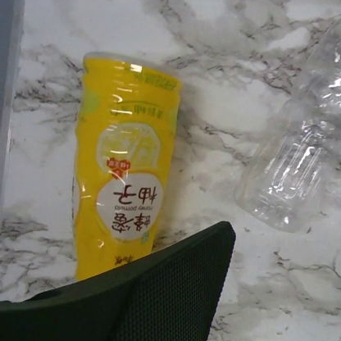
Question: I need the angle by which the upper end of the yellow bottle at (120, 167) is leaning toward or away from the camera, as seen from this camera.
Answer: Toward by 8 deg

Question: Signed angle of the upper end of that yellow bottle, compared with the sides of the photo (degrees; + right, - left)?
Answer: 4

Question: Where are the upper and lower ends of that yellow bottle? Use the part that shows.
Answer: (128, 58) and (112, 277)

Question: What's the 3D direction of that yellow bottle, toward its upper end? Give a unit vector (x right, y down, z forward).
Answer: [0.09, -0.99, -0.12]

